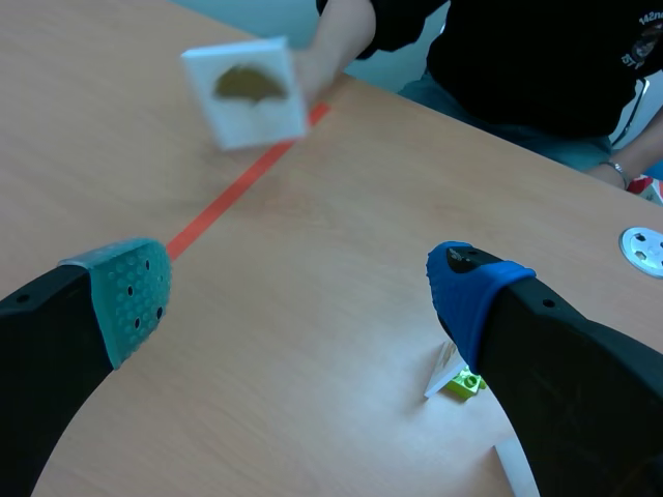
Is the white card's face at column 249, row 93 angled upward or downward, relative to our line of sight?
down
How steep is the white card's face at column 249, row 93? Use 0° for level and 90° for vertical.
84 degrees
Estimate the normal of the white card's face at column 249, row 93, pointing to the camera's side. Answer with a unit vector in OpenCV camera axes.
x=0.06, y=0.76, z=-0.65
